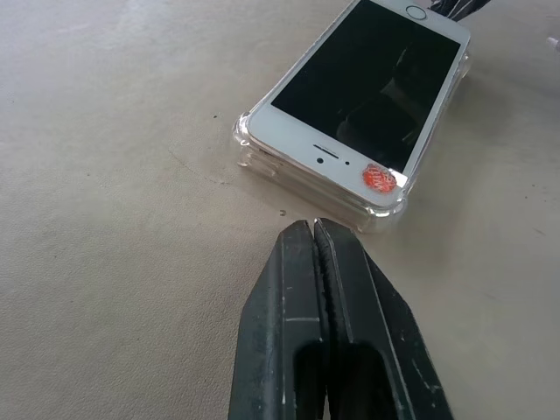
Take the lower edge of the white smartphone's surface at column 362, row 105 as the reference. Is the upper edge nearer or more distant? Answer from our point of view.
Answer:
more distant
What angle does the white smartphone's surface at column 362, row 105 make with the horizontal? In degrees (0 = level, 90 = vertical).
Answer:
6 degrees
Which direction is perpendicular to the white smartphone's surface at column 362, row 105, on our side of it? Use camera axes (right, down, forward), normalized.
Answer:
x=0.14, y=-0.45, z=-0.88
